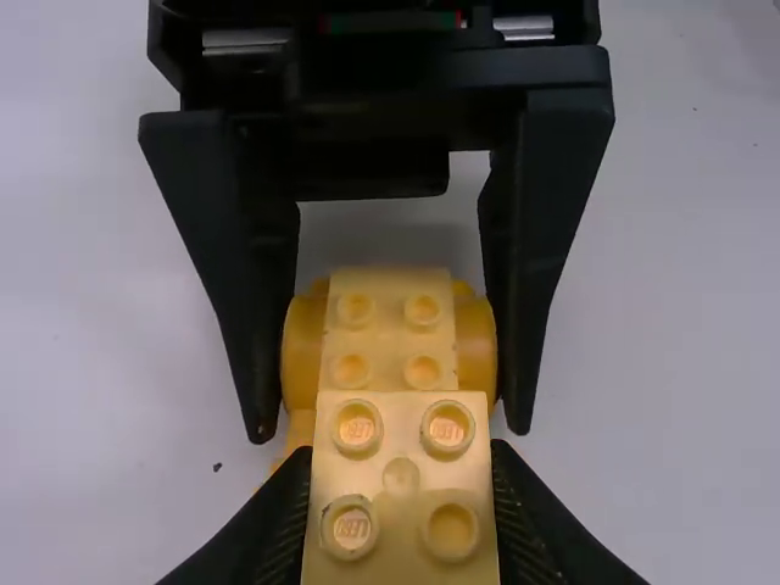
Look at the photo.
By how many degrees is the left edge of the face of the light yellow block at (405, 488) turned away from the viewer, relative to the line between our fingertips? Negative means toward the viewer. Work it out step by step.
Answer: Normal (right, down, forward): x=-0.05, y=-0.50, z=-0.87
Line between the fingertips: x=1.00, y=-0.01, z=-0.03
Result: 1
